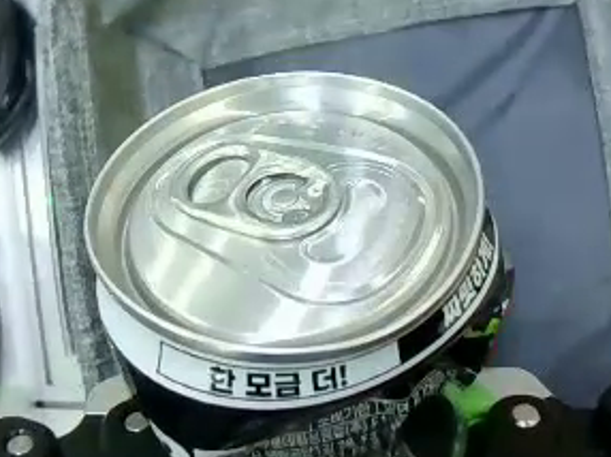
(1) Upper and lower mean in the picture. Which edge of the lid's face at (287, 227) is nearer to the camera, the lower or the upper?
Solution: Lower
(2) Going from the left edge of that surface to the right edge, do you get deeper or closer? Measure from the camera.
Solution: Closer
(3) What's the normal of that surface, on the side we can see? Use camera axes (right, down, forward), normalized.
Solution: (-0.11, -0.48, -0.87)
